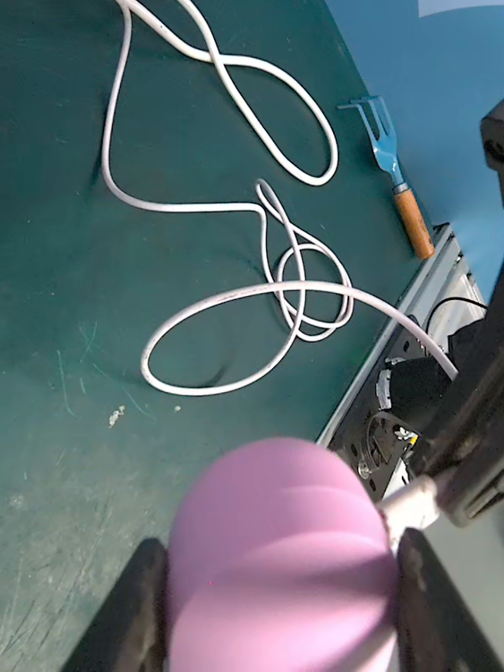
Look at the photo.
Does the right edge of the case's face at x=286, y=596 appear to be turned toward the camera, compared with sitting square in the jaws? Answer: No
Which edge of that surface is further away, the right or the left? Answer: Right
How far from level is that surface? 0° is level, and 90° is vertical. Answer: 48 degrees
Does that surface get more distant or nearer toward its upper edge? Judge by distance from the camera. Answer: Nearer
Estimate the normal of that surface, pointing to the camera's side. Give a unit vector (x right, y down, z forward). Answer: [0.14, 0.40, -0.91]
